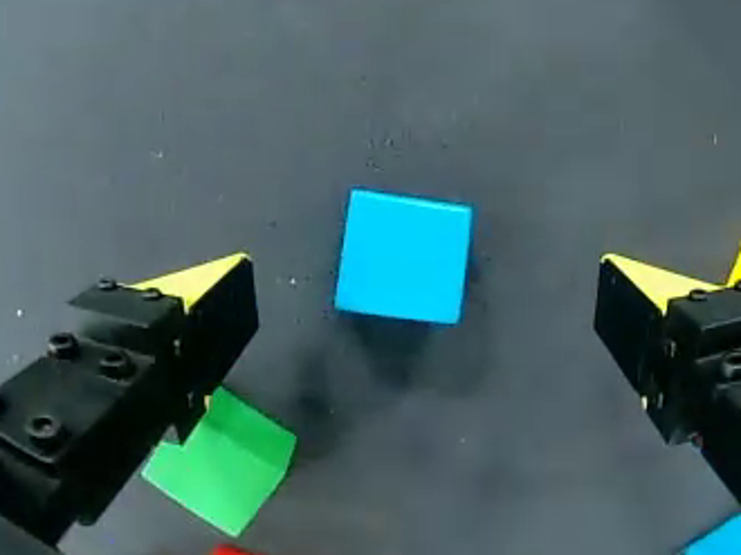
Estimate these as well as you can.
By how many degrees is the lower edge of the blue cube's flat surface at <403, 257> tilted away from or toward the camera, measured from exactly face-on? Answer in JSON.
{"direction": "none", "degrees": 0}
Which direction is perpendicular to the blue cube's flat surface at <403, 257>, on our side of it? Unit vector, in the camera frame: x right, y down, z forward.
x=-0.04, y=0.04, z=-1.00
